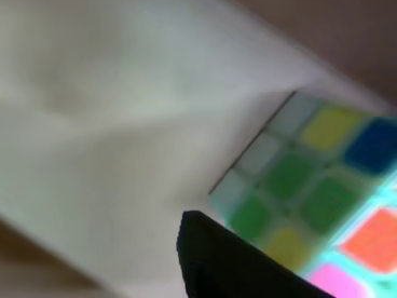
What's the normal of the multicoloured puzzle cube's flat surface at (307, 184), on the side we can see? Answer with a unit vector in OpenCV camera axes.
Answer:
x=-0.79, y=-0.43, z=-0.43
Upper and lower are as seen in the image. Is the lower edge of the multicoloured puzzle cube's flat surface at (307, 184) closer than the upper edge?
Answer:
Yep.
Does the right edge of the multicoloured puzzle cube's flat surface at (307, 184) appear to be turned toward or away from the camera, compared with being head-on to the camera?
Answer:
Toward.
